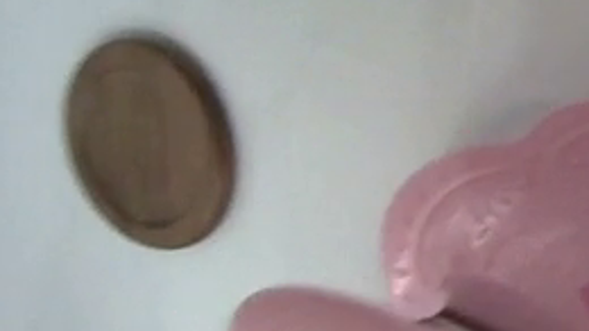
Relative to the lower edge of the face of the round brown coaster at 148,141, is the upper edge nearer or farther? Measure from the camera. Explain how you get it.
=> Normal (right, down, forward): (-0.77, 0.19, -0.61)
Result: nearer
